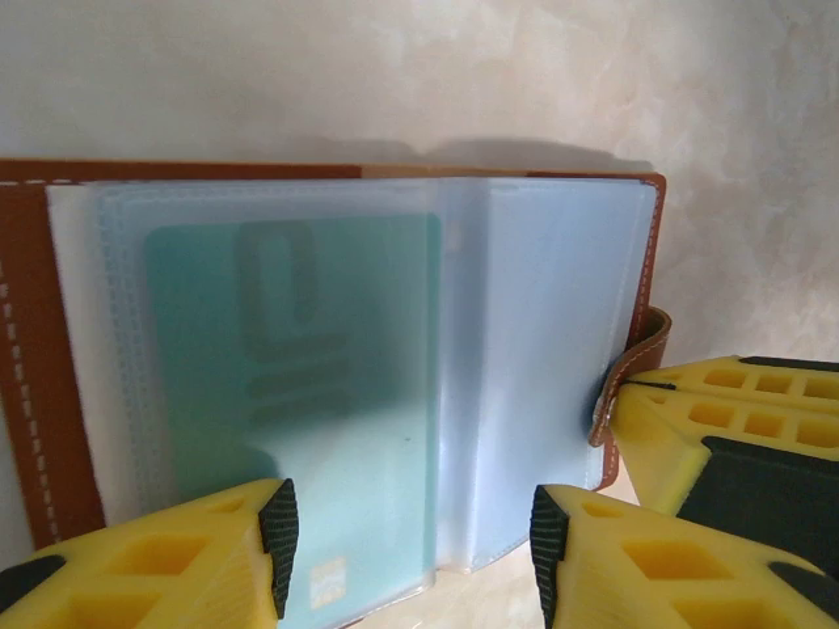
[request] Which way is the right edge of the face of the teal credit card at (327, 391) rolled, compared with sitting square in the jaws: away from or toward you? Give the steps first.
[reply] Normal (right, down, forward): x=0.57, y=0.23, z=-0.79
Line between the fingertips: x=1.00, y=0.01, z=0.01
Result: Away
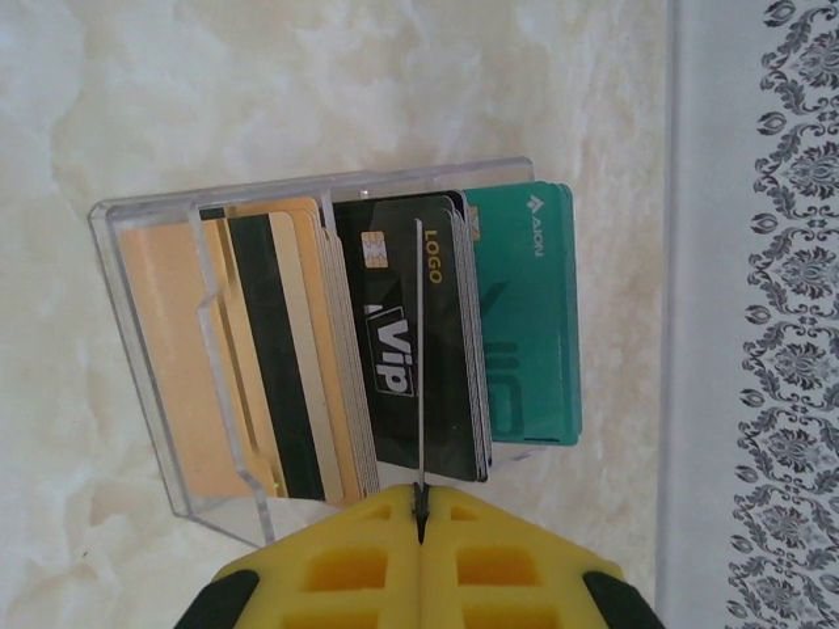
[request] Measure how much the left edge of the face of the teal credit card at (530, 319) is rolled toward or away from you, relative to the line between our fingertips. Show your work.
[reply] Normal (right, down, forward): x=-0.22, y=0.28, z=-0.93
Line between the fingertips: x=1.00, y=0.00, z=0.00
Result: Away by 13 deg
